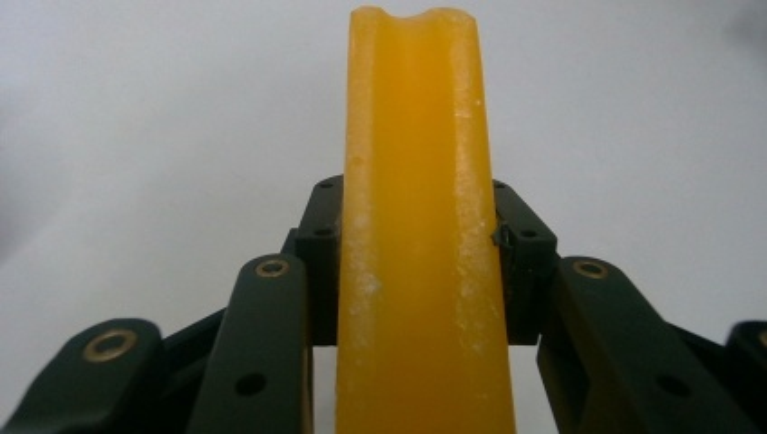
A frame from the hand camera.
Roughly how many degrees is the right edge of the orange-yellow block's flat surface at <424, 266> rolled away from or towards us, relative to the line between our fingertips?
2 degrees away from us
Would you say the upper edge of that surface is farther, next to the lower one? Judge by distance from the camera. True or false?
true
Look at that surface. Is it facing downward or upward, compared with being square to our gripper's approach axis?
upward
